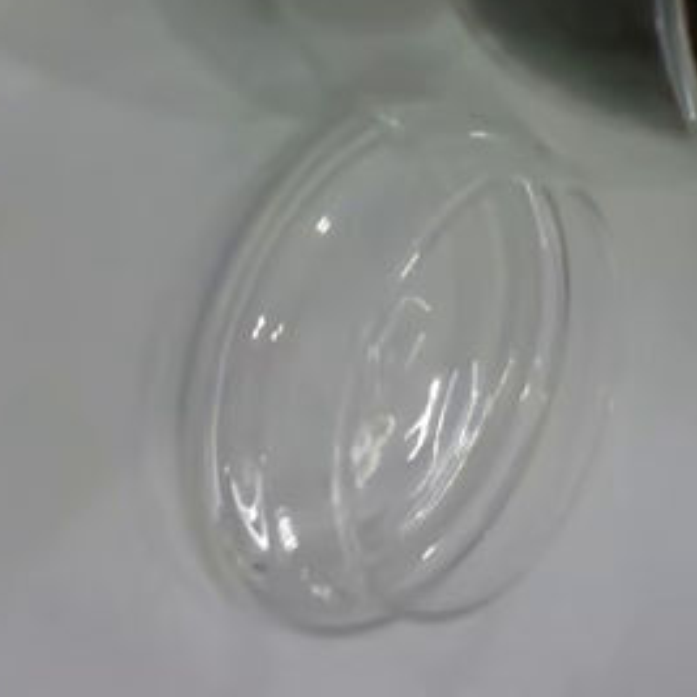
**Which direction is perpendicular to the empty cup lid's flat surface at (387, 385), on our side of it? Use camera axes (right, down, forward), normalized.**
[0.74, 0.26, -0.62]

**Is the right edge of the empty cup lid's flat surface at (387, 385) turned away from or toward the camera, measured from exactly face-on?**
Away

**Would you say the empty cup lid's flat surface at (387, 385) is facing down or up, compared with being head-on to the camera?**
Down

